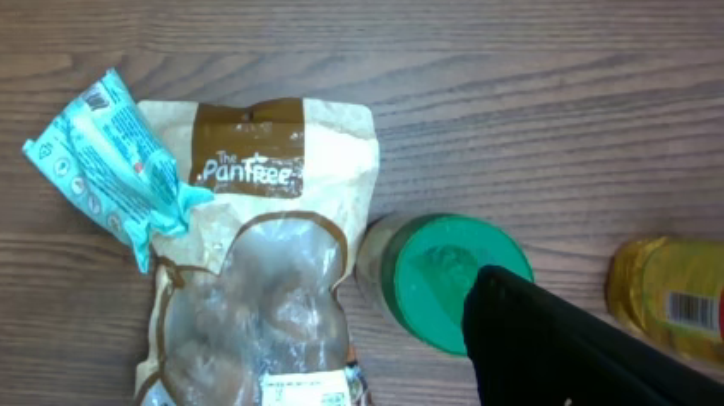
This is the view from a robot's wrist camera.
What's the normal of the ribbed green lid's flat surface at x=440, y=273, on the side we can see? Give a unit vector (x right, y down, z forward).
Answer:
[0.24, -0.01, -0.97]
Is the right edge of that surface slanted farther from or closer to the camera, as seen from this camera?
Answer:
farther
